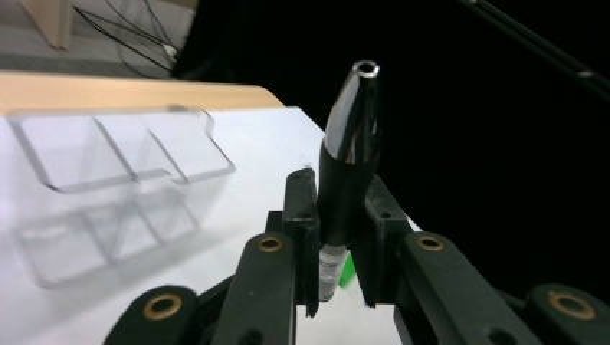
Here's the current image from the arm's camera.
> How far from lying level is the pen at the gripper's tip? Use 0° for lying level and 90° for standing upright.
62°
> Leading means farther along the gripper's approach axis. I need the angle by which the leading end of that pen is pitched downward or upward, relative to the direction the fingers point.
Down by 67°
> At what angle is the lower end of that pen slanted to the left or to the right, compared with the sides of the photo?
Left by 10°
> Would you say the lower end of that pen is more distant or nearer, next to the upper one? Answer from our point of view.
More distant
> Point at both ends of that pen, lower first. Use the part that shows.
x=325, y=301 and x=365, y=60
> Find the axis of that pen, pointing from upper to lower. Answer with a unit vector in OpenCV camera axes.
x=-0.04, y=0.74, z=0.67
